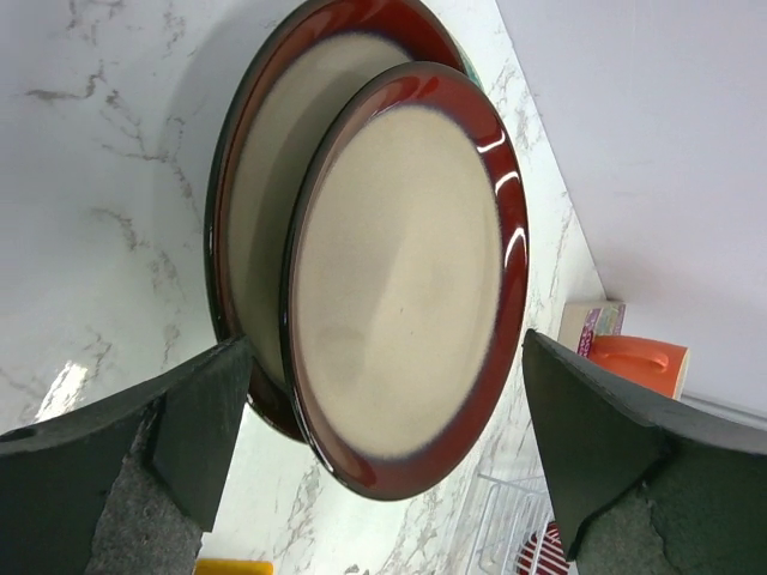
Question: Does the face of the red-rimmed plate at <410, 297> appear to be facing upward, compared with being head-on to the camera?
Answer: No

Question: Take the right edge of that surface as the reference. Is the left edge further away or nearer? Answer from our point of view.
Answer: Nearer

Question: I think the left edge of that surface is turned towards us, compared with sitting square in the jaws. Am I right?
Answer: Yes

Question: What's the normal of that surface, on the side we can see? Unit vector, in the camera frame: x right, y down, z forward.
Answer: [0.77, 0.12, -0.63]

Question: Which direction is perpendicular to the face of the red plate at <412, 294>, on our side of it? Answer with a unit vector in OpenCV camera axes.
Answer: [0.77, 0.12, -0.63]

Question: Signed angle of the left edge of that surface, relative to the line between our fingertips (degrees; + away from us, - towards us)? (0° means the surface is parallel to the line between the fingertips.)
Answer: -51

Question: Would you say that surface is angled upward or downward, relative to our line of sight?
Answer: Down

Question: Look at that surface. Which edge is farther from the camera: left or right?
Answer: Right

